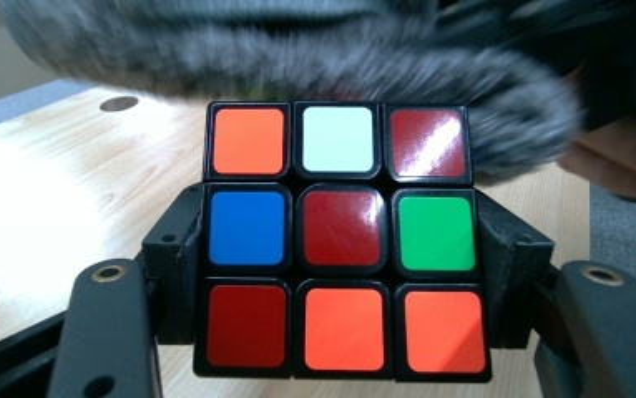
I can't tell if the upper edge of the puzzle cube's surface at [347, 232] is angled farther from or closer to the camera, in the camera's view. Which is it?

Farther.

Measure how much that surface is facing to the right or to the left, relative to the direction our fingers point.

2° left.

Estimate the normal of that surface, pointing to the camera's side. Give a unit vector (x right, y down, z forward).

x=0.04, y=-0.25, z=-0.97

